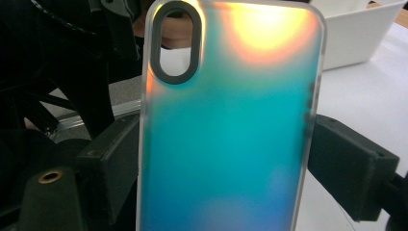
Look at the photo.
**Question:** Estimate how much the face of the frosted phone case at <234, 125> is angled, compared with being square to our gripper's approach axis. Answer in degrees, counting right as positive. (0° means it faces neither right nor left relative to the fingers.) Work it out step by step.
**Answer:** Normal (right, down, forward): x=0.00, y=0.13, z=-0.99
Fingers: x=-0.01, y=-0.31, z=0.95
Result: 0

